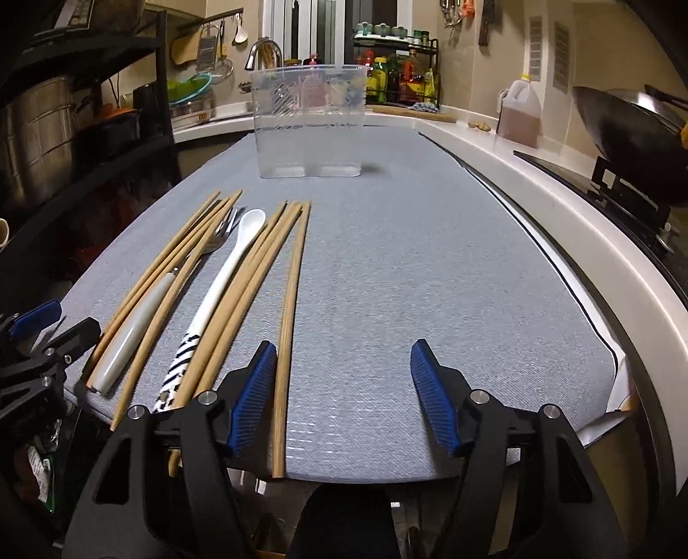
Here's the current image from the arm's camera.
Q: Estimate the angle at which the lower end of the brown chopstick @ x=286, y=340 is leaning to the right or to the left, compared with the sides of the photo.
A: to the left by 6 degrees
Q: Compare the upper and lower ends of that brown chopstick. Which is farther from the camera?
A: the upper end
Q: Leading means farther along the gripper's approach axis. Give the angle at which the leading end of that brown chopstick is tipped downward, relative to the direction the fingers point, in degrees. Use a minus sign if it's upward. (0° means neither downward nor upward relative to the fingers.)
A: -26
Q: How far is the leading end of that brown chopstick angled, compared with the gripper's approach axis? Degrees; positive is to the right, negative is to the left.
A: -3
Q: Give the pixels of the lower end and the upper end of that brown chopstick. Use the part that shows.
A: x=275, y=478 and x=307, y=201
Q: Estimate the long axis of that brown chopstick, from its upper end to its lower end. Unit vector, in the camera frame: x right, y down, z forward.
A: (0.05, 0.65, -0.76)
